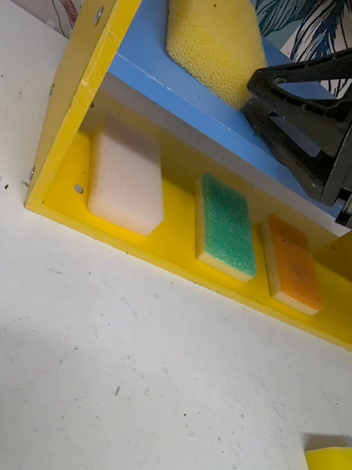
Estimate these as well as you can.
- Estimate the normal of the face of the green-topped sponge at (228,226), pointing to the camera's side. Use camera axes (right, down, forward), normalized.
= x=0.57, y=-0.56, z=-0.60
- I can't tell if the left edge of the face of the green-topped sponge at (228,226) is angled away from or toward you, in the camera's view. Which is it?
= Toward
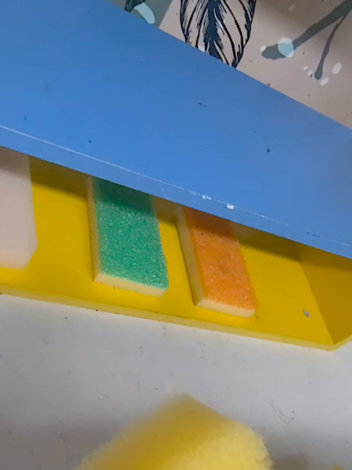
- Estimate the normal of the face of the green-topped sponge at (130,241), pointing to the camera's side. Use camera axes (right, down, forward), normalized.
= x=0.54, y=-0.60, z=-0.60
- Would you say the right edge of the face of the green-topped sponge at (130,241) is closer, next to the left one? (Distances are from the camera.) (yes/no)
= No
